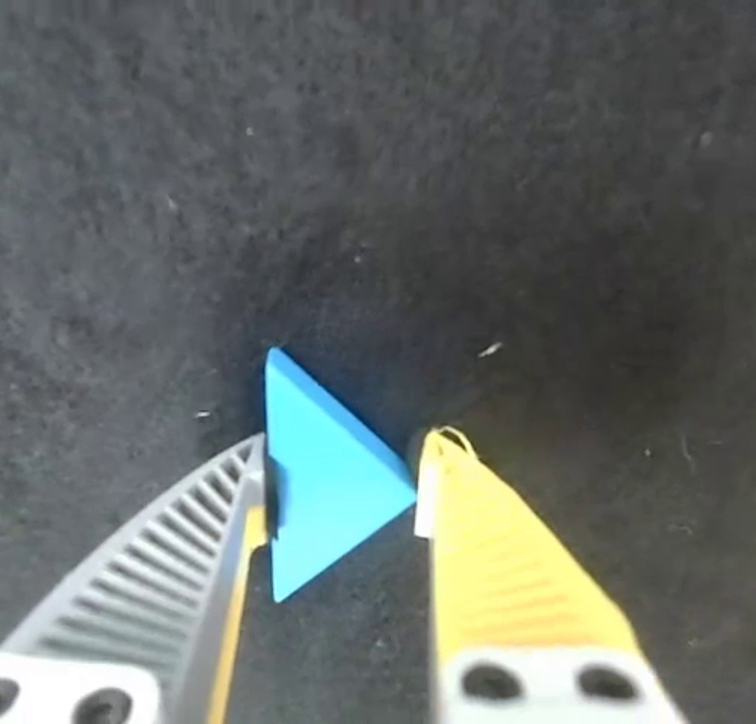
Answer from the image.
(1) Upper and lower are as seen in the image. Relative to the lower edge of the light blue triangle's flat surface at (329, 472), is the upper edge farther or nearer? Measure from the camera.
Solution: nearer
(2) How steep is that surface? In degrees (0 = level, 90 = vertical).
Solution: 8°
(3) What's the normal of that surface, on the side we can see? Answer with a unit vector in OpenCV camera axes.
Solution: (0.03, 0.35, -0.94)
